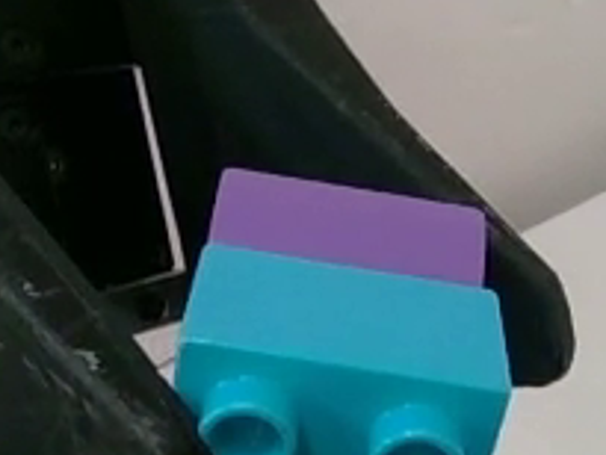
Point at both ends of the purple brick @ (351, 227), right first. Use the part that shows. (489, 250) and (214, 204)
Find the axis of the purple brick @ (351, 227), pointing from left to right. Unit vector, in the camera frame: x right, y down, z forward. (0.99, 0.16, 0.05)
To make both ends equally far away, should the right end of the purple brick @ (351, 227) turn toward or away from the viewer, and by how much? turn it toward the viewer by 5°
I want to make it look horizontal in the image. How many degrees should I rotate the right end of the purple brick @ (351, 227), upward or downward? turn it up by 9°
